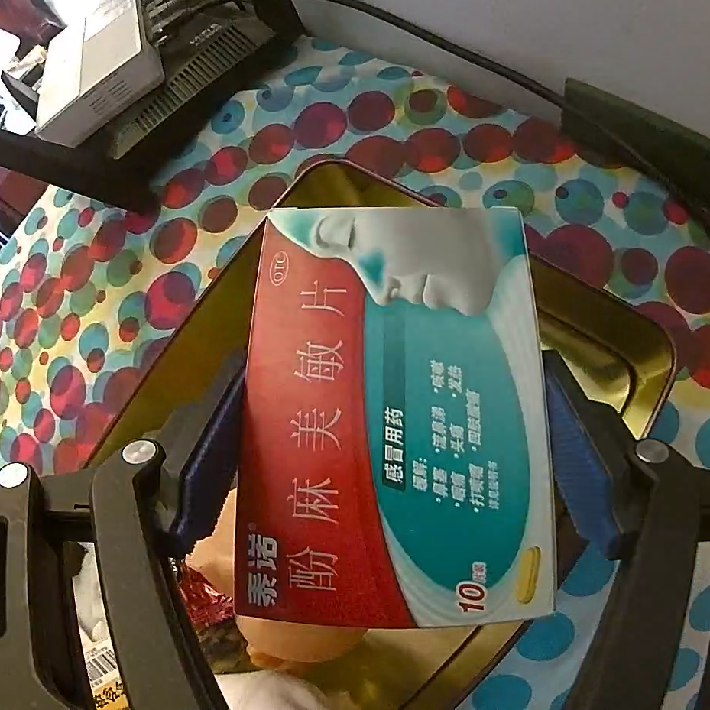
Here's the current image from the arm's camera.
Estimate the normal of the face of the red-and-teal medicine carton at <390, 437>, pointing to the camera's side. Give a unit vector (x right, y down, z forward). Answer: [-0.06, -0.29, -0.95]
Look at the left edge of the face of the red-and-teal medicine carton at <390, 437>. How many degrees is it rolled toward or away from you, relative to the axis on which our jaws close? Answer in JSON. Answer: {"direction": "none", "degrees": 0}
